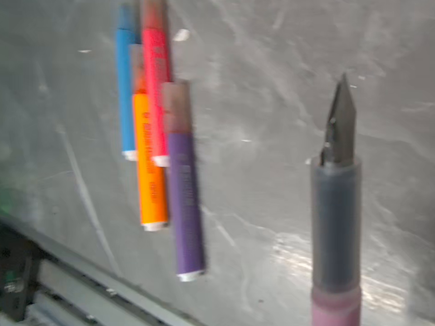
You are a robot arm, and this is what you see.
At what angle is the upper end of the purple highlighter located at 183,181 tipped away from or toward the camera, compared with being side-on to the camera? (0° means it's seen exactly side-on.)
9 deg away from the camera.
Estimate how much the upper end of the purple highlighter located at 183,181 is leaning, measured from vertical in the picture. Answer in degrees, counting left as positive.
5
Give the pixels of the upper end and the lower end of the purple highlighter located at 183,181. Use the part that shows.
174,80 and 192,281
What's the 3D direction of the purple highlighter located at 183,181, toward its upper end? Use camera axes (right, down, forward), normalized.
[-0.09, -0.98, 0.18]
